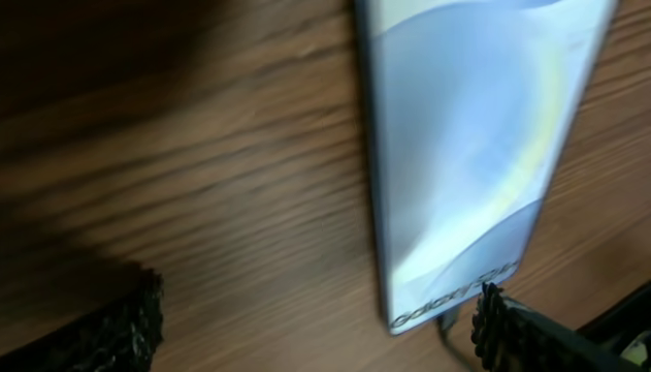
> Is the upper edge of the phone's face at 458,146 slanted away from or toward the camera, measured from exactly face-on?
toward the camera
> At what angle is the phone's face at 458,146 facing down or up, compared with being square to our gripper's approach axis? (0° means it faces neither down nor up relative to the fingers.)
9 degrees down
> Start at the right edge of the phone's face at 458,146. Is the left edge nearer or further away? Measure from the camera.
nearer
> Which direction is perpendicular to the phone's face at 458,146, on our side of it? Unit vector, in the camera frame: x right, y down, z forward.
x=0.37, y=0.54, z=-0.76
